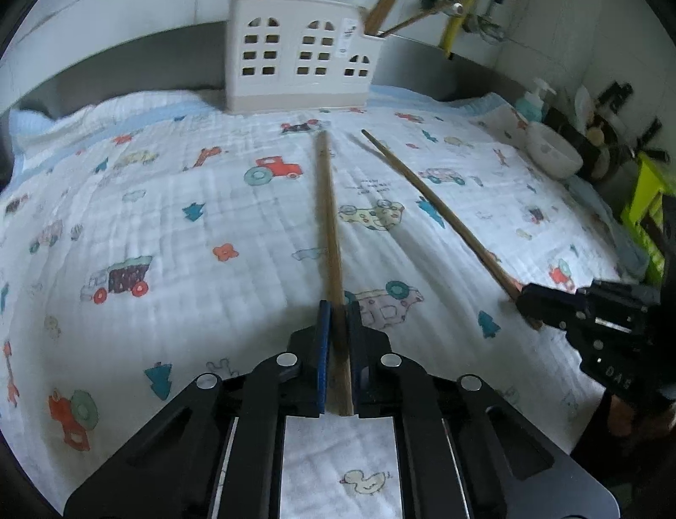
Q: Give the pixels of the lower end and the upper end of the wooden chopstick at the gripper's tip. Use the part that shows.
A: (346, 416) and (324, 130)
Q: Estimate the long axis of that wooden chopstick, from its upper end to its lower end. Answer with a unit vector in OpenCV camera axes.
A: (0.07, 0.81, -0.58)
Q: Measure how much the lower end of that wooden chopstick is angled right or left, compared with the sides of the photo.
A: 4 degrees right
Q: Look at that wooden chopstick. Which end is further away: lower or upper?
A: upper
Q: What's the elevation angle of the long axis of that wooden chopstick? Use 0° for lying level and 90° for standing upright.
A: 0 degrees
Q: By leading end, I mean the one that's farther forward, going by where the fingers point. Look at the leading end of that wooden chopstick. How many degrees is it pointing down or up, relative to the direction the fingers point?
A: 36 degrees up
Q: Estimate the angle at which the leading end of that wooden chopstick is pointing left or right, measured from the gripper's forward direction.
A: 5 degrees left
